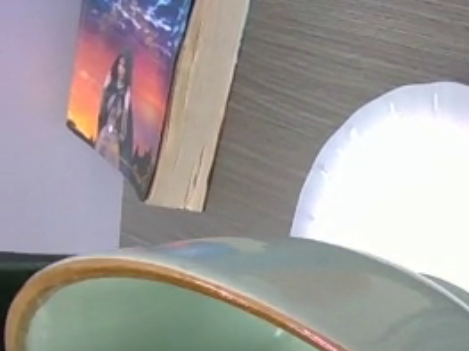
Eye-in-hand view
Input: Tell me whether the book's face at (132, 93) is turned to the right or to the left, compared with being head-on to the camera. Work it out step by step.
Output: Normal (right, down, forward): (-0.85, -0.11, -0.52)
Result: to the left
